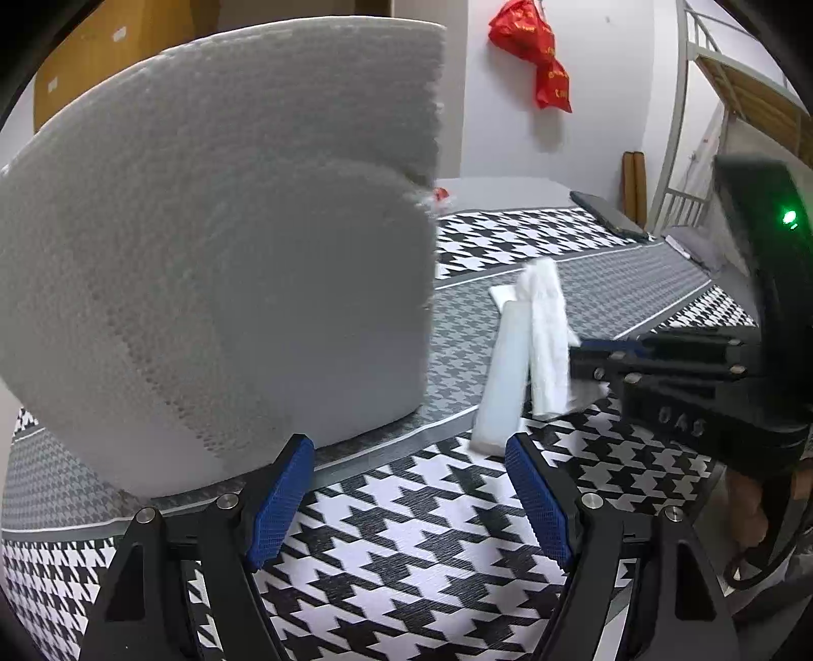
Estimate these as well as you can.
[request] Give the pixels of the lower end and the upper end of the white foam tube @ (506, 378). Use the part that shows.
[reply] (489, 455) and (519, 300)
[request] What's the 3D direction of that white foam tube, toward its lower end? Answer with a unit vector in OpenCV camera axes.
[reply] x=-0.35, y=0.66, z=-0.66
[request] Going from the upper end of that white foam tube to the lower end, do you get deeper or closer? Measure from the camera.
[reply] Closer
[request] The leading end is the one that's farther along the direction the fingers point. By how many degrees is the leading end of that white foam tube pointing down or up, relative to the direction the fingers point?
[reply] 34 degrees up
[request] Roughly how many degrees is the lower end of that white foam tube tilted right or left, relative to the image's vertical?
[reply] 11 degrees left
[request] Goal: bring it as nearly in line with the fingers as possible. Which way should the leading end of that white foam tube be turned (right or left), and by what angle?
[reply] Turn it 24 degrees left
